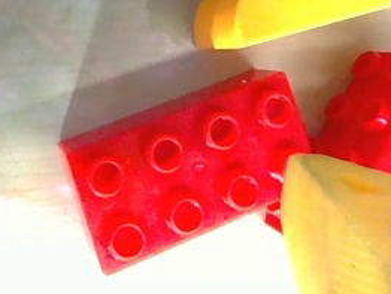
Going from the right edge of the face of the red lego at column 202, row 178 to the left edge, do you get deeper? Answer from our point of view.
no
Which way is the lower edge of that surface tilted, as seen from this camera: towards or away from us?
away from us
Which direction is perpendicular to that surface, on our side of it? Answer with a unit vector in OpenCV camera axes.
(0.25, 0.12, -0.96)
